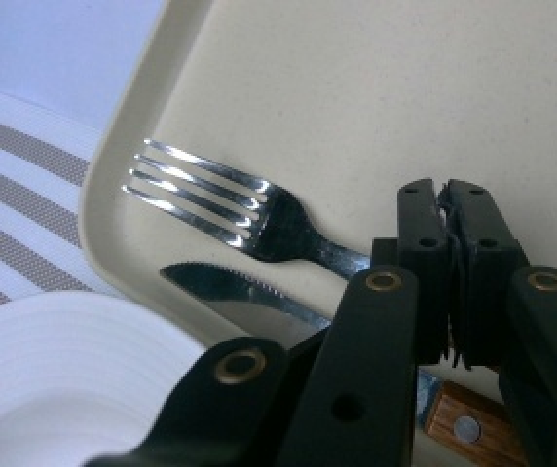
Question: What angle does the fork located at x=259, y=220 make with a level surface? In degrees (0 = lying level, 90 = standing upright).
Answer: 2°.

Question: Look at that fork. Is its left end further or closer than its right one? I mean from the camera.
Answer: Further.

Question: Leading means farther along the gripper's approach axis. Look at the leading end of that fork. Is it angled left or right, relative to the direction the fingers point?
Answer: Left.

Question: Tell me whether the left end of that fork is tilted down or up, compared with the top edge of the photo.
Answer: Up.

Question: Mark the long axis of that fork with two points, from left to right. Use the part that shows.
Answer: x=132, y=160 and x=366, y=270

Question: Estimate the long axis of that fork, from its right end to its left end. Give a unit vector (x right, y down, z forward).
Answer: x=-0.68, y=-0.34, z=0.65

